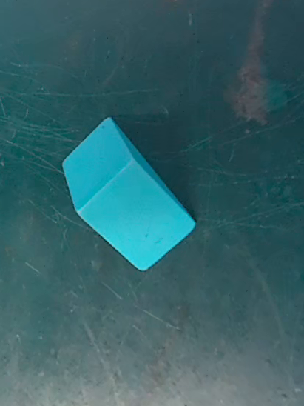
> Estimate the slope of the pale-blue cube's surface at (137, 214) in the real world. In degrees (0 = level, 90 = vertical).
44°
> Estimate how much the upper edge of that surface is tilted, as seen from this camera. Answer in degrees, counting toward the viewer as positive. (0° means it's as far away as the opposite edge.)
31
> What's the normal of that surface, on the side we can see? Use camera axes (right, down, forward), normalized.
(0.30, 0.48, -0.83)
